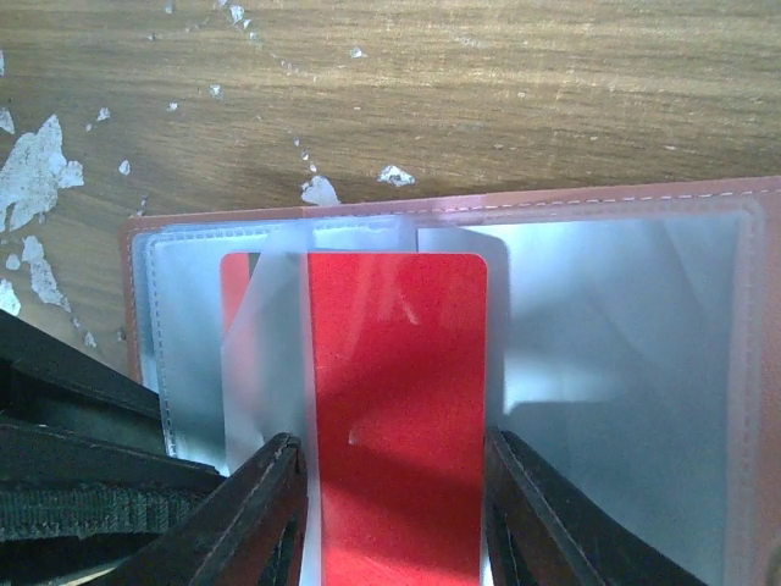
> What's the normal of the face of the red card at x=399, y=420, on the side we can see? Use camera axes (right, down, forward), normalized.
[-0.23, 0.09, -0.97]
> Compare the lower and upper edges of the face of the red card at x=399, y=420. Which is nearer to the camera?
the upper edge
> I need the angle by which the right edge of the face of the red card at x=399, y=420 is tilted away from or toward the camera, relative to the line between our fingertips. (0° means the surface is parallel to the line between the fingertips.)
13° toward the camera
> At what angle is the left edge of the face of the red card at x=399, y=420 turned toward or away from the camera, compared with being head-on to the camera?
13° away from the camera
